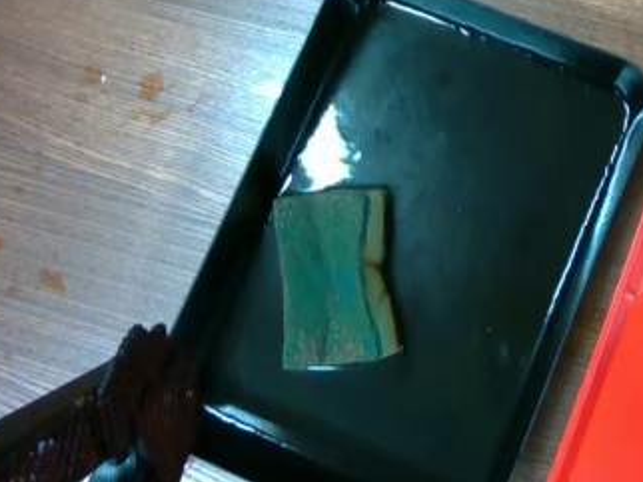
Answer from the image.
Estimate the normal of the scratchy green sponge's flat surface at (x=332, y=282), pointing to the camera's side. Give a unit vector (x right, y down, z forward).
(-0.25, 0.04, -0.97)
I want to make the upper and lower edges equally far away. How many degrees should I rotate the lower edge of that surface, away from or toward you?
Turn it 6 degrees toward me.
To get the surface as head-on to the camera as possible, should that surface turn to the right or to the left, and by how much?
Turn it 14 degrees right.
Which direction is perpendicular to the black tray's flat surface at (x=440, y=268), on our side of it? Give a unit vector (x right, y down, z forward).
(-0.30, 0.00, -0.95)
